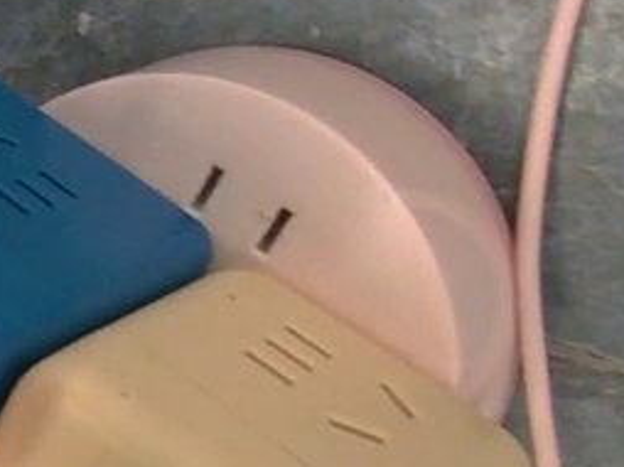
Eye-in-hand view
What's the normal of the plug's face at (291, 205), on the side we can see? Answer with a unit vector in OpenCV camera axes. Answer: (-0.35, 0.11, -0.93)
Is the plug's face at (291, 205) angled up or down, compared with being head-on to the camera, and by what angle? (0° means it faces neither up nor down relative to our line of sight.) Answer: 6 deg down.
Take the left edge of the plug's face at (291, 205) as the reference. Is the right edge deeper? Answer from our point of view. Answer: No.
